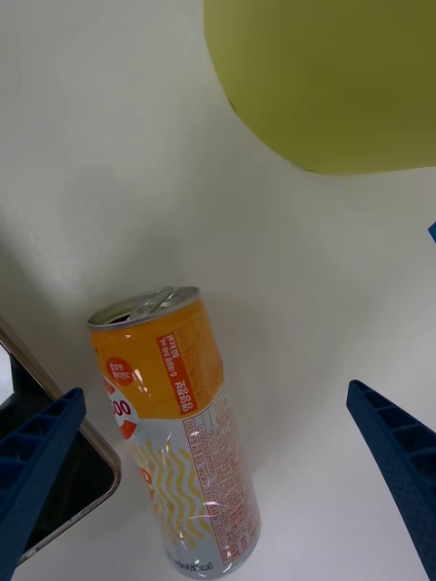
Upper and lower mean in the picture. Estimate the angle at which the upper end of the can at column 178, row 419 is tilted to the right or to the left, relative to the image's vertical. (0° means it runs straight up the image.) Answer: 17° left
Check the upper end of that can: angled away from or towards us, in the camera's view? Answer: Towards
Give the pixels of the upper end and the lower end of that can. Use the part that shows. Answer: column 140, row 294 and column 226, row 573
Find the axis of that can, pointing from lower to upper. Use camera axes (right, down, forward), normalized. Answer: x=-0.25, y=-0.95, z=-0.19
